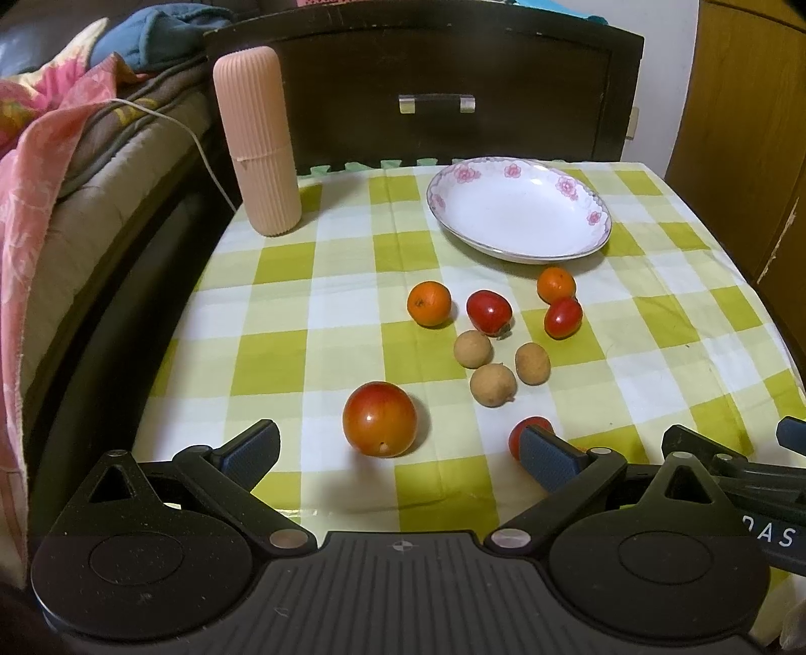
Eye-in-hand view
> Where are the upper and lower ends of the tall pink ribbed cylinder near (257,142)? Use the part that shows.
(239,51) and (280,233)
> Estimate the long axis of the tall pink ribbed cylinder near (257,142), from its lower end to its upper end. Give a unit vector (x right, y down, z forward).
[-0.01, -0.64, -0.76]
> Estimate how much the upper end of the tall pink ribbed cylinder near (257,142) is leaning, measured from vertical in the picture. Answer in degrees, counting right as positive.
-13
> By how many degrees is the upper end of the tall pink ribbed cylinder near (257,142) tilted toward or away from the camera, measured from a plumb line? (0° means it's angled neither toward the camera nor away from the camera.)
0°.
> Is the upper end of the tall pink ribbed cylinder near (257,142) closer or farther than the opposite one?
Closer.
